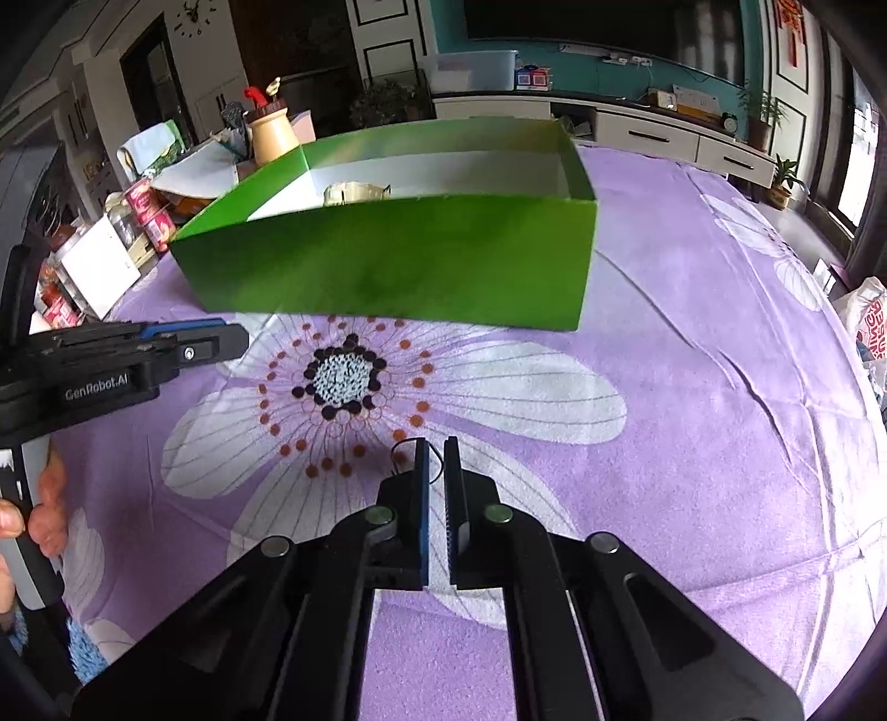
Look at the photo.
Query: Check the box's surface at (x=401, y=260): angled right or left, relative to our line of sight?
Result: Left.
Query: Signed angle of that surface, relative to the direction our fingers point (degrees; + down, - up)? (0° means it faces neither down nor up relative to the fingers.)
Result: 38
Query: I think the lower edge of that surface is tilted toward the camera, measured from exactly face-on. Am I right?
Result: No.
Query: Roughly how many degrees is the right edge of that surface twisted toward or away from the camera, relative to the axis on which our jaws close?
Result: 12 degrees toward the camera.
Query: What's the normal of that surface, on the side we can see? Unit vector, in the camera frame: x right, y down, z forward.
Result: [-0.20, 0.78, -0.60]
